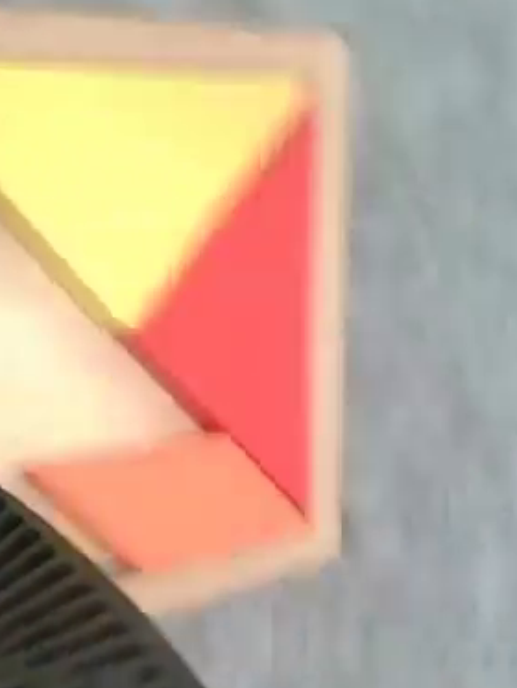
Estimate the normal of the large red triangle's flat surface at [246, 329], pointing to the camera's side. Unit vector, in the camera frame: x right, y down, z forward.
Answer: [0.73, 0.10, -0.68]
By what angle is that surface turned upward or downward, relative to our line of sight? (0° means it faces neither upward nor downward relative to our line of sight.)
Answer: 7° down.
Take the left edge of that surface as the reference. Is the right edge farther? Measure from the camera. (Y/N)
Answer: Y
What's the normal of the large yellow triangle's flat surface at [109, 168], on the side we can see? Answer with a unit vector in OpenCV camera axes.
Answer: [0.73, 0.09, -0.68]
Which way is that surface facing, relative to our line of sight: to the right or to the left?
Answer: Right.
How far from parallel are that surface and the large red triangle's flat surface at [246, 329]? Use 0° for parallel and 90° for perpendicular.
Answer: 1°.
